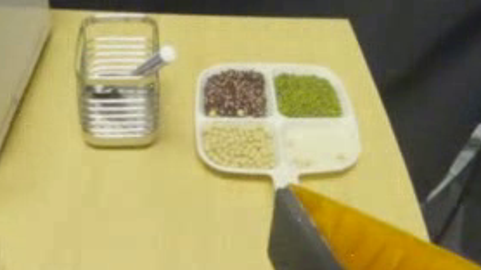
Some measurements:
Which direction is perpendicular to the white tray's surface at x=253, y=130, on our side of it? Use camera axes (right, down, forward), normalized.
x=0.10, y=-0.63, z=-0.77
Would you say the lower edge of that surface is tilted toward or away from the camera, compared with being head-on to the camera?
Toward
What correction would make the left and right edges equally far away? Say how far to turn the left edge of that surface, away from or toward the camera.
Turn it away from the camera by 9 degrees
